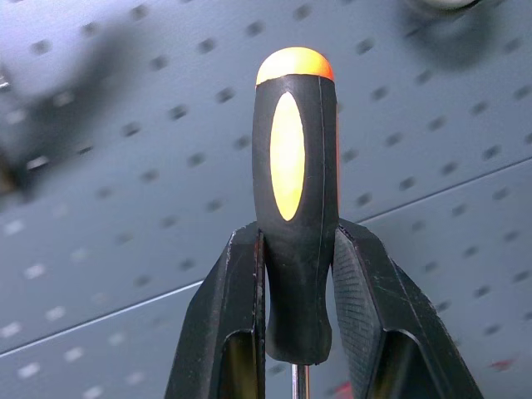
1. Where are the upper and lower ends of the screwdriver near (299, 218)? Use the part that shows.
(300, 47) and (297, 398)
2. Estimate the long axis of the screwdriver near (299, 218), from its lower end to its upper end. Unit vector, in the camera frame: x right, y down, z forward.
[0.00, -1.00, -0.10]
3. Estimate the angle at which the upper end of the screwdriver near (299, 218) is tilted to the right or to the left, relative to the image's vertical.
0°
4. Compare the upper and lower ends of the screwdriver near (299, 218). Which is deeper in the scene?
the lower end
